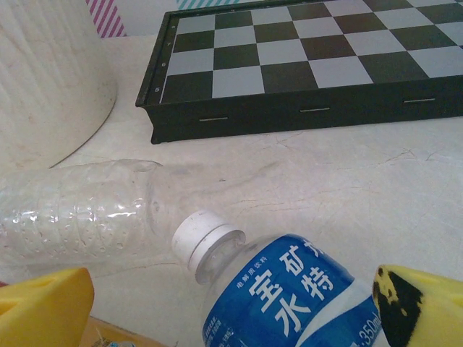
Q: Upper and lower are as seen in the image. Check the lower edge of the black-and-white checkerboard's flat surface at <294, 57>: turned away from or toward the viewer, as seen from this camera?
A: toward the viewer
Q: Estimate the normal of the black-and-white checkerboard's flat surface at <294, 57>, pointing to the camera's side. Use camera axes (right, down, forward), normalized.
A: (-0.10, -0.64, -0.76)
